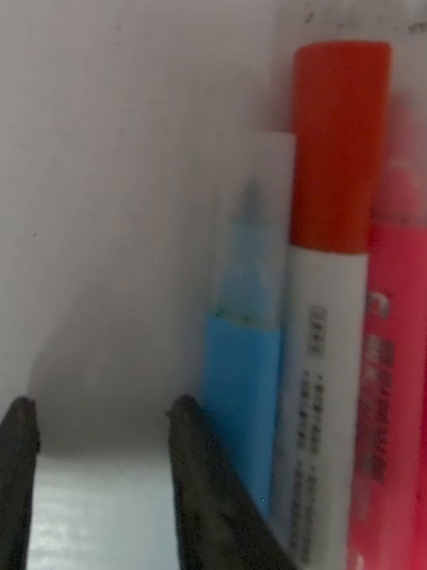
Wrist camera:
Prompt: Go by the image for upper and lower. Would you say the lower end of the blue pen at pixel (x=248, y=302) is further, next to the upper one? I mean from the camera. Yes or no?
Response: yes

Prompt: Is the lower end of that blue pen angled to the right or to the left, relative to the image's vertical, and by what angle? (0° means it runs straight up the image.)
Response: left by 4 degrees

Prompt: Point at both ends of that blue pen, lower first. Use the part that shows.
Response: (x=233, y=505) and (x=260, y=131)

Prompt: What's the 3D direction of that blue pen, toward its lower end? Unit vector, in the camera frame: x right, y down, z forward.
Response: x=-0.11, y=0.98, z=0.18

